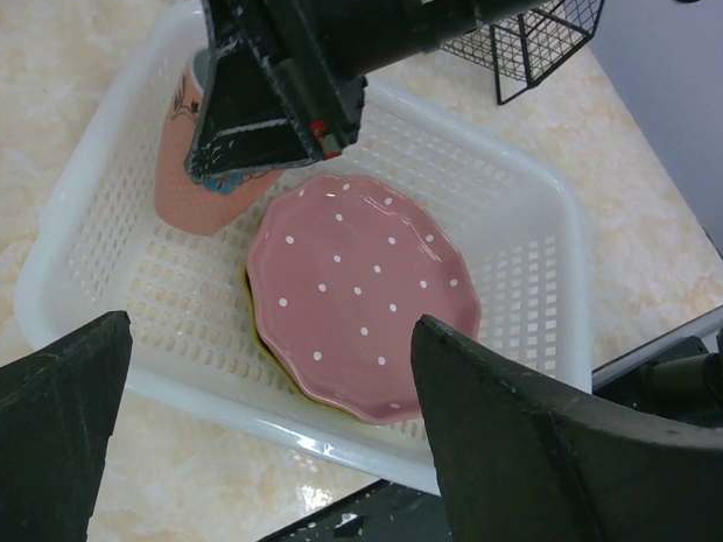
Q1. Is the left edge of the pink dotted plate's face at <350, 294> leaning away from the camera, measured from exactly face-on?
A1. Nope

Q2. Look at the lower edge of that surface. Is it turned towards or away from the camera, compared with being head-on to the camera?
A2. Towards

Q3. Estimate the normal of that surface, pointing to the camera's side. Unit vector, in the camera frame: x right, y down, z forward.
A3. (0.49, -0.37, -0.78)

